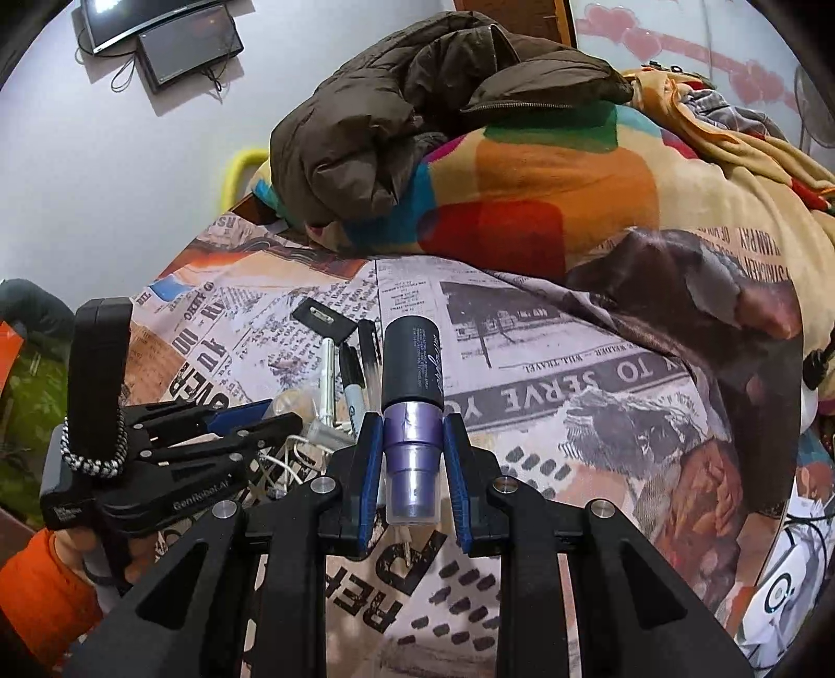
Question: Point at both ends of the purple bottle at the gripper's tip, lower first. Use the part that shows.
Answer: 413,524 and 411,315

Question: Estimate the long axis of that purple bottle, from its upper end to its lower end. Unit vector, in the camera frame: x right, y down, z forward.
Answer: x=0.02, y=0.82, z=-0.58

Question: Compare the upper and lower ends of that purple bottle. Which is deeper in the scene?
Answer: the upper end

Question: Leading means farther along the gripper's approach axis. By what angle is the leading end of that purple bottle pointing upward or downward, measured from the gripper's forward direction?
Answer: upward by 41°

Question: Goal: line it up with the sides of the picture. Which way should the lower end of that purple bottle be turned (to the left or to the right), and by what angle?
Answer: 0°

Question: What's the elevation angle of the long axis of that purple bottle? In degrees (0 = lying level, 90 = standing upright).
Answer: 4°

